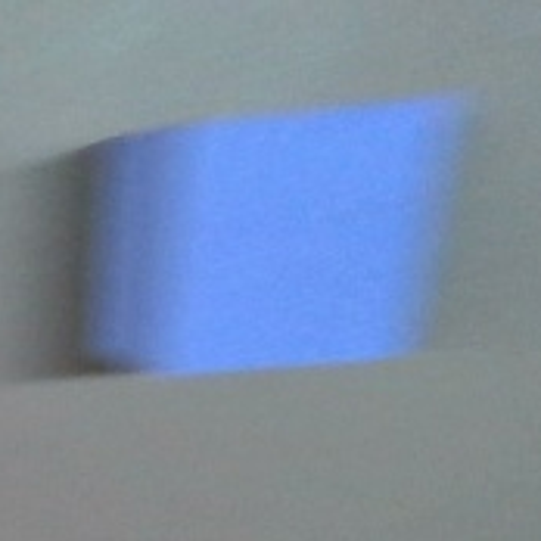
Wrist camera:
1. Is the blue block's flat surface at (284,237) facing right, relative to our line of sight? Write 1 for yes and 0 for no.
1
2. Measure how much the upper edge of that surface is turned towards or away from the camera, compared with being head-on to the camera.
Towards the camera by 10°.
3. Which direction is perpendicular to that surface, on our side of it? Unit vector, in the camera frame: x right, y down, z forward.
[0.33, 0.18, -0.93]
